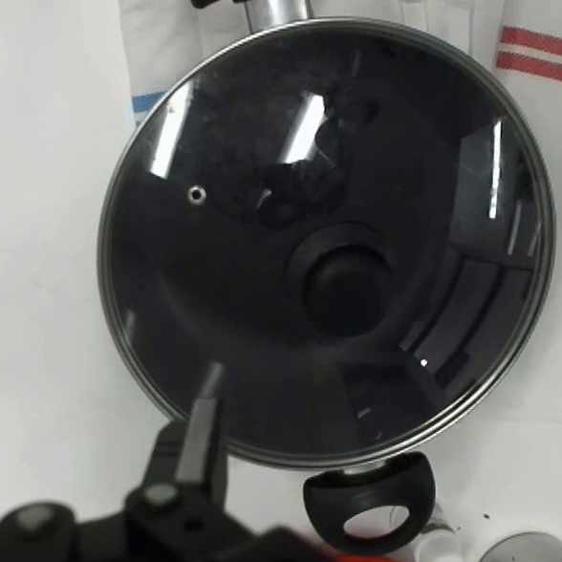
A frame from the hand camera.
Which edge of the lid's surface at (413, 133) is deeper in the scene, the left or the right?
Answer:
the right edge
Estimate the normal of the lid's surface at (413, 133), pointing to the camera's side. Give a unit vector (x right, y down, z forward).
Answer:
[0.12, 0.27, -0.95]
